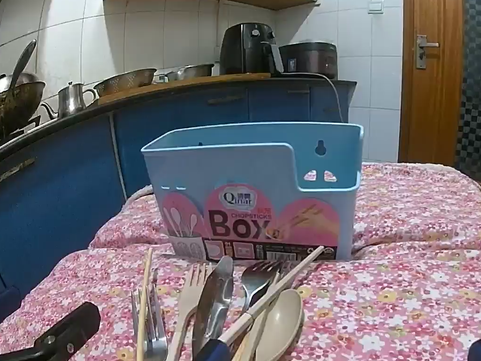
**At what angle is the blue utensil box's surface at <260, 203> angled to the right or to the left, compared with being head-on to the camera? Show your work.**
Normal (right, down, forward): (-0.28, 0.42, -0.86)
Result: 14 deg left

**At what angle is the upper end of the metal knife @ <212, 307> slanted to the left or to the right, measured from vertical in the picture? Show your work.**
Ends: upper <230, 257>; lower <197, 358>
Result: 18 deg right

